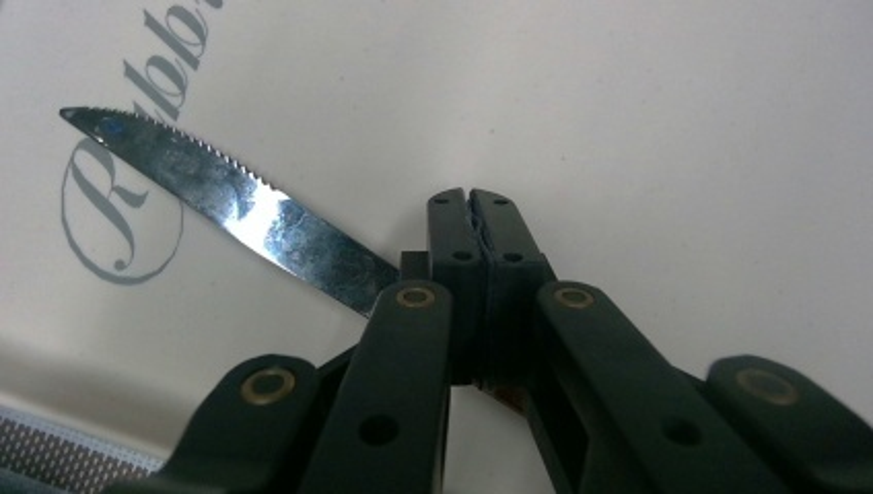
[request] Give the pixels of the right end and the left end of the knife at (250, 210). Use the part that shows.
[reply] (386, 297) and (73, 97)
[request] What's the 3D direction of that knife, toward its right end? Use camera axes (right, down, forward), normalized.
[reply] (0.84, 0.54, 0.01)
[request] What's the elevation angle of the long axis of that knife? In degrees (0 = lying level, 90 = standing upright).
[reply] 0 degrees
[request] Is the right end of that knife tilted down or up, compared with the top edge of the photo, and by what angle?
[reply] 33 degrees down
